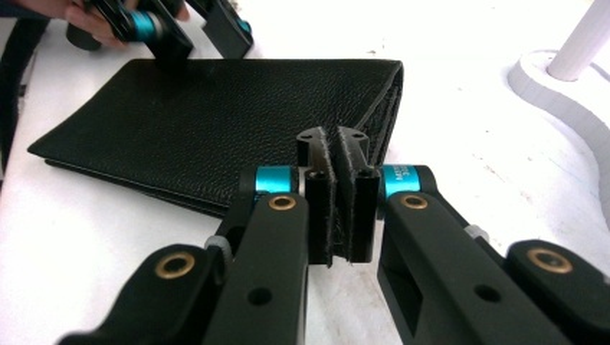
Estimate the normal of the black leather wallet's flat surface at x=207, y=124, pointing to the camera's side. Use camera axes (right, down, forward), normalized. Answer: [-0.22, -0.58, -0.78]
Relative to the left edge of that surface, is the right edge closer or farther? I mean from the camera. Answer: closer
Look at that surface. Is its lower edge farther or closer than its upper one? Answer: closer
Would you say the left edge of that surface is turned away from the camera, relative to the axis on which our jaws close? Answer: yes
